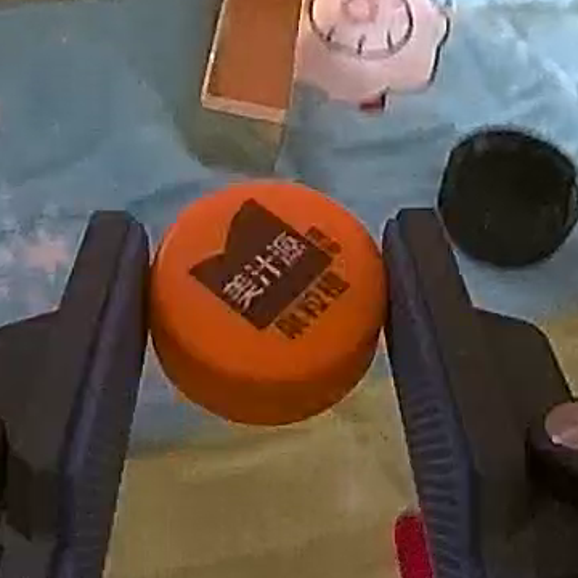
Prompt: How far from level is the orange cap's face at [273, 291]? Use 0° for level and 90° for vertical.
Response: 11 deg

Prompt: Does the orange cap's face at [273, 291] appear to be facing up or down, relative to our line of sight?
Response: up

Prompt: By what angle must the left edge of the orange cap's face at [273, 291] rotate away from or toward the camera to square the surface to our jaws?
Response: 0 deg

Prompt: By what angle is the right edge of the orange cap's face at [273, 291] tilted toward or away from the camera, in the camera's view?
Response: 1 deg away from the camera

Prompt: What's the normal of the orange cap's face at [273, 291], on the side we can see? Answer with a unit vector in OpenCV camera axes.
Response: [0.03, -0.46, -0.89]

